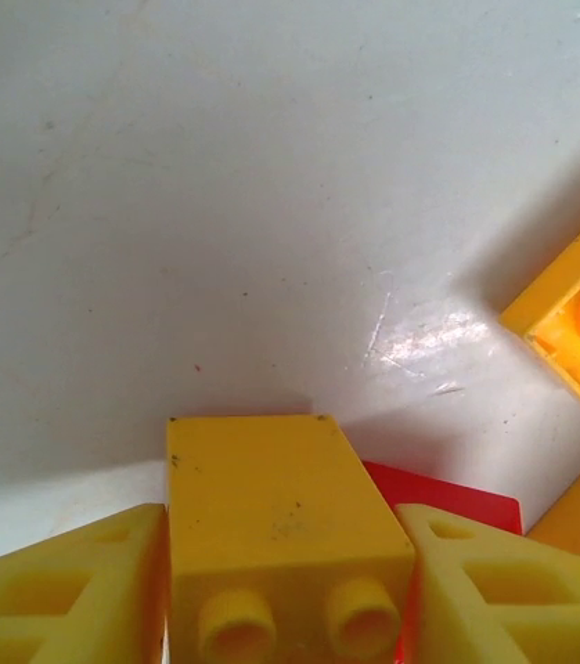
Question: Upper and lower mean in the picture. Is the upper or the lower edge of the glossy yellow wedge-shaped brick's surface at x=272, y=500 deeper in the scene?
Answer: the upper edge

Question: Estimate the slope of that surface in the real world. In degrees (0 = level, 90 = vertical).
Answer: 88 deg

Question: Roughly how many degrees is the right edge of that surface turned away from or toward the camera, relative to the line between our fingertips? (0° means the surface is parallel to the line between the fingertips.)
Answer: away from the camera by 3 deg

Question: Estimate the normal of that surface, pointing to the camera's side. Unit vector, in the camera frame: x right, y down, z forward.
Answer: x=0.04, y=-0.95, z=-0.32

